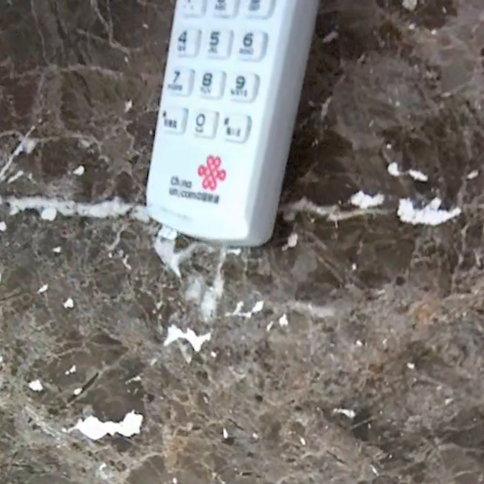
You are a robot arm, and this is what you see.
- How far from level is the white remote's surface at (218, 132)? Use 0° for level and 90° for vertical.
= 15°
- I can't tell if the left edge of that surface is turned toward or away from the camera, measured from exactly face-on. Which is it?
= away from the camera
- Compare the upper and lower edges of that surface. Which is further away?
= the upper edge
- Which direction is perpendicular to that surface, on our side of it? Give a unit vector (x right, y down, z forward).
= x=-0.59, y=-0.27, z=-0.76
